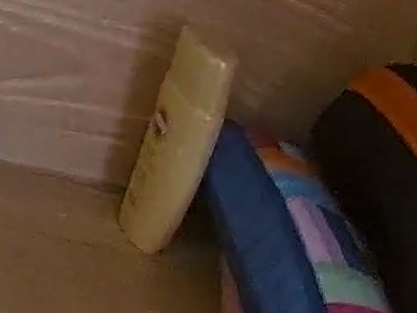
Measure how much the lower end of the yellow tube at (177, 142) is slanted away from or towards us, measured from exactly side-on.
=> 25° away.
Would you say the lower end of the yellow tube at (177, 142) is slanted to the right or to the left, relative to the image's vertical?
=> Left.
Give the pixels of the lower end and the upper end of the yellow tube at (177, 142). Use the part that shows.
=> (137, 248) and (209, 35)
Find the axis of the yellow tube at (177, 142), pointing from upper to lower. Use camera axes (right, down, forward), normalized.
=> [-0.38, 0.83, 0.40]
